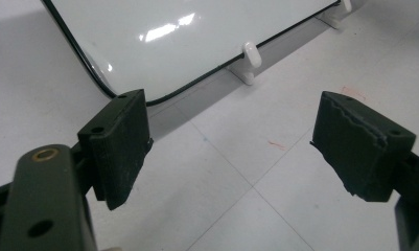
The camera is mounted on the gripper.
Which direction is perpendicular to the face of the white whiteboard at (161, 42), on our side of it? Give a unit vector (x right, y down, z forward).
x=0.51, y=0.01, z=-0.86
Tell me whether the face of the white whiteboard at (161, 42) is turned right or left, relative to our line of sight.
Right
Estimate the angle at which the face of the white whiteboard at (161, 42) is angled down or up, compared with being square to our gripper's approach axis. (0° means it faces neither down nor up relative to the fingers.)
Up by 17 deg
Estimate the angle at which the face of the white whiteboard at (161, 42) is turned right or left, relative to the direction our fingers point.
Right by 34 deg
